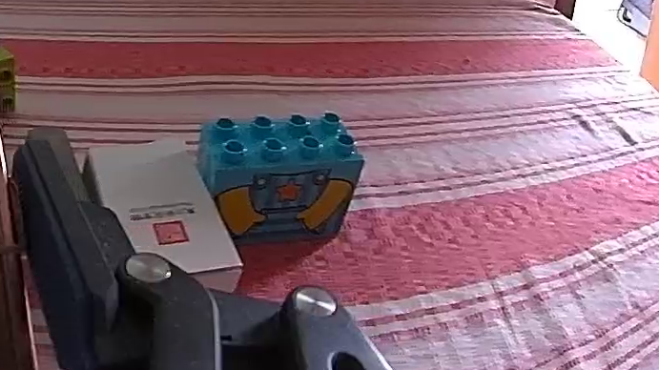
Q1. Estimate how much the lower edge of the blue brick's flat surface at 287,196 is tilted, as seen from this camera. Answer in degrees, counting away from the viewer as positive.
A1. 38

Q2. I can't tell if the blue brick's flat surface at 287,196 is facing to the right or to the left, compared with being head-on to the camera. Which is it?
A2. right

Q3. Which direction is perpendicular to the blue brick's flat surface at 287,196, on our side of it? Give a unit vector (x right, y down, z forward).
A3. [0.38, 0.56, -0.73]

